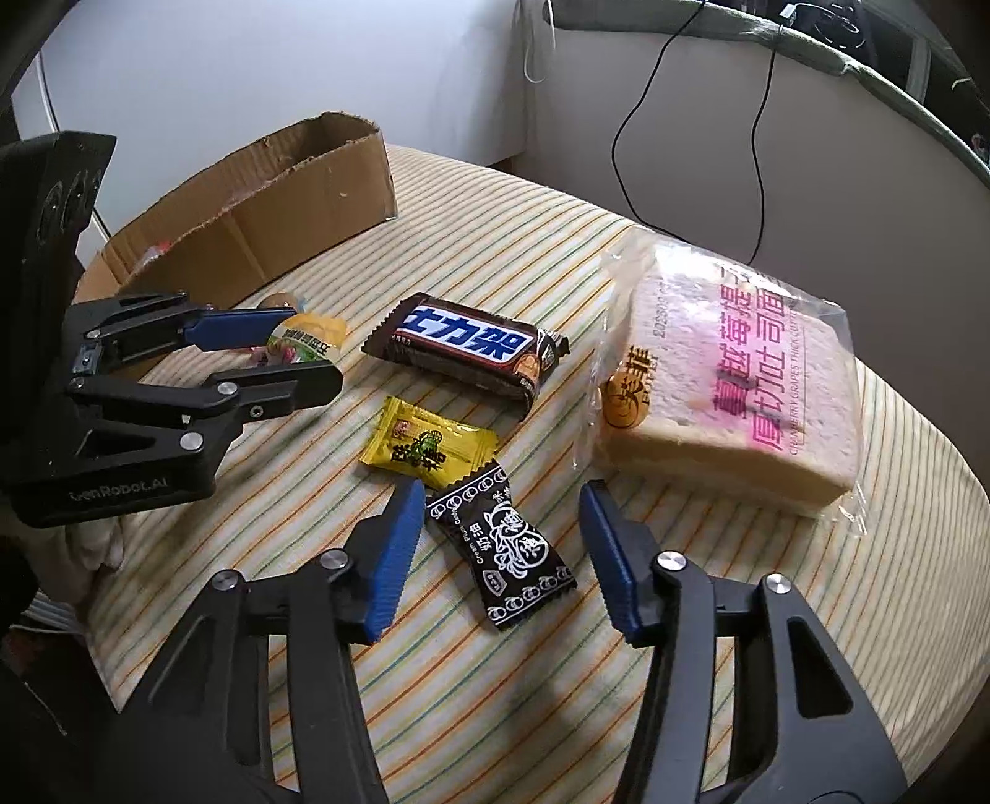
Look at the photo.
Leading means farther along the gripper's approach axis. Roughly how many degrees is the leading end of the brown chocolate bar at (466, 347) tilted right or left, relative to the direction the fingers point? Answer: left by 67°
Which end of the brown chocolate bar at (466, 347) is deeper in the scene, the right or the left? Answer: left
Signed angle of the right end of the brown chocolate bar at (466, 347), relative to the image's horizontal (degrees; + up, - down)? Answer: -18
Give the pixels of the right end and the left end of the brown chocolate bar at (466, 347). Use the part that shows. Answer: (561, 379) and (370, 316)
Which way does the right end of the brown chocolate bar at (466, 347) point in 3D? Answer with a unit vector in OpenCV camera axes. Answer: x=0.89, y=0.33, z=-0.31
